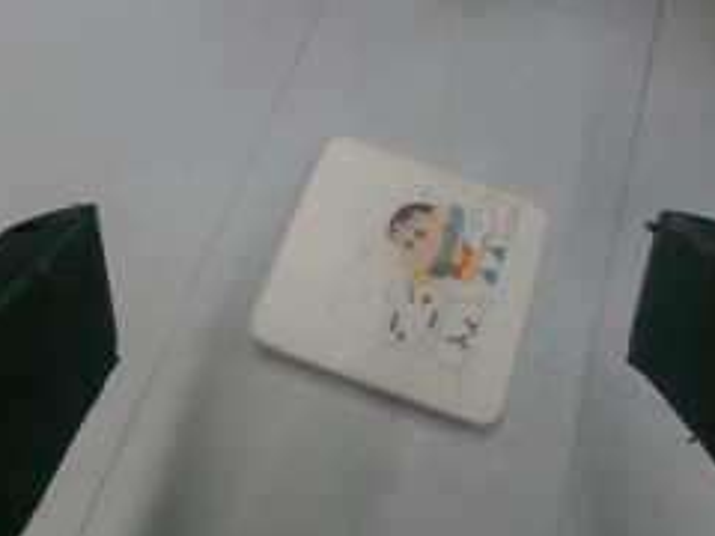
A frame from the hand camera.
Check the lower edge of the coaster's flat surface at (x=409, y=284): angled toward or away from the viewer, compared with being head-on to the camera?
toward the viewer
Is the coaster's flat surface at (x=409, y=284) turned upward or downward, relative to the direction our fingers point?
upward
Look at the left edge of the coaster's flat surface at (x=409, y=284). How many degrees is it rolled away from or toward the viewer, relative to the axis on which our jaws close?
toward the viewer by 4°
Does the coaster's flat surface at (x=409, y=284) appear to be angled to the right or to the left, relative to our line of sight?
to the right
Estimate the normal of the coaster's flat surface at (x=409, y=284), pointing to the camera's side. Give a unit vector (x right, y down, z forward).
(0.11, -0.42, -0.90)
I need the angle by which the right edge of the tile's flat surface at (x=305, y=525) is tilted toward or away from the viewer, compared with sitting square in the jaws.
away from the viewer by 6°
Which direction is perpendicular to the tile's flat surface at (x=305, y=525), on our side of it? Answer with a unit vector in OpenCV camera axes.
(0.13, -0.41, -0.90)
